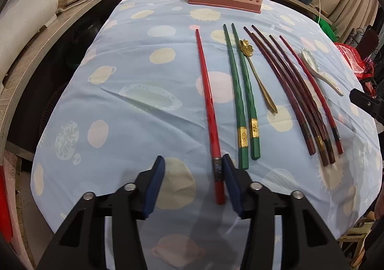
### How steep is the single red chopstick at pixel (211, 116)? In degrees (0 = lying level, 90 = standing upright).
0°

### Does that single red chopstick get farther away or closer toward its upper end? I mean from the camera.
farther away

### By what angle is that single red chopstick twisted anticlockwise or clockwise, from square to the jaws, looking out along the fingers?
5° anticlockwise

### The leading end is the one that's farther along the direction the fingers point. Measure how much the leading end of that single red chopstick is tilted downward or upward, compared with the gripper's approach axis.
49° up

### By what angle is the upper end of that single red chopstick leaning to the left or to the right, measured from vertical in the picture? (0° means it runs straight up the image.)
8° left

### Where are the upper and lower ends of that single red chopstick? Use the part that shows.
(196, 29) and (221, 204)

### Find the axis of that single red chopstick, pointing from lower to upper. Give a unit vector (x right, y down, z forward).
(-0.07, -0.94, 0.34)

